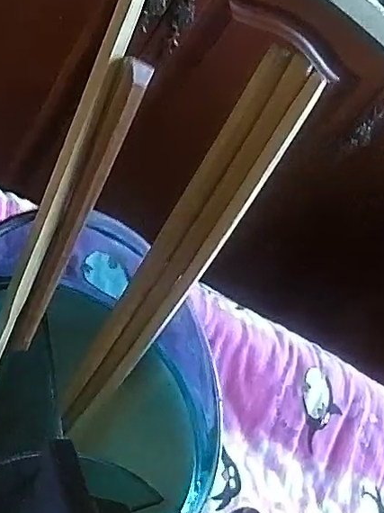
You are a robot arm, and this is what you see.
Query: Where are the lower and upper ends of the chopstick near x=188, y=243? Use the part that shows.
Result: x=62, y=426 and x=301, y=55
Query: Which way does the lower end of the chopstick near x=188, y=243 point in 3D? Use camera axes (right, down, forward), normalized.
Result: (-0.55, 0.82, 0.16)
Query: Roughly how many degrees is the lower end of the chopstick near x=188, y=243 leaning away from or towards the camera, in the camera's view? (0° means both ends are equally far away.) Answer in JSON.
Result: {"direction": "away", "degrees": 10}
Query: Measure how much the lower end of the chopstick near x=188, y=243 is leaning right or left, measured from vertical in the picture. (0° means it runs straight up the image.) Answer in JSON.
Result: {"direction": "left", "degrees": 33}
